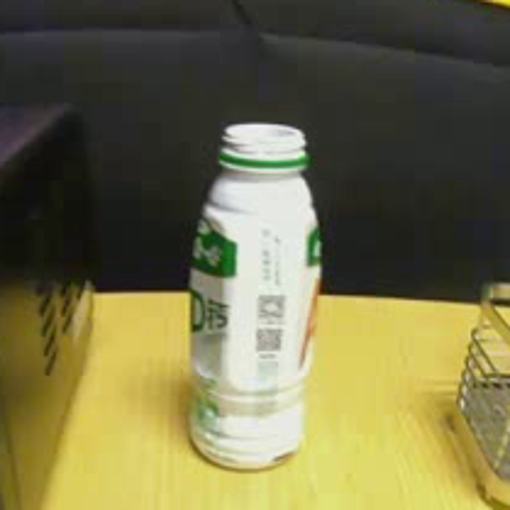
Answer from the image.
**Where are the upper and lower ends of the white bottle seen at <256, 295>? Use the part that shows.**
<263, 123> and <249, 470>

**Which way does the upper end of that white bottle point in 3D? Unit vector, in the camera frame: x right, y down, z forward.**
[0.03, -0.96, -0.27]

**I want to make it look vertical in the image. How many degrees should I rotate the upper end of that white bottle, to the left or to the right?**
Turn it left by 2°

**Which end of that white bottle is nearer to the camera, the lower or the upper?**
Upper

